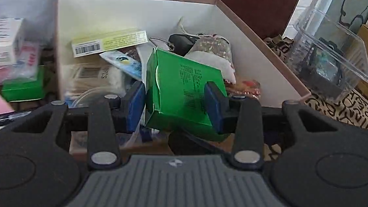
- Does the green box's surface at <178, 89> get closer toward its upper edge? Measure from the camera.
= no
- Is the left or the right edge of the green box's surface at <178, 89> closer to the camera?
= the left edge
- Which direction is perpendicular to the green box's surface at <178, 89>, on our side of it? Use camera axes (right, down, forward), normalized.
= [0.40, -0.57, -0.71]
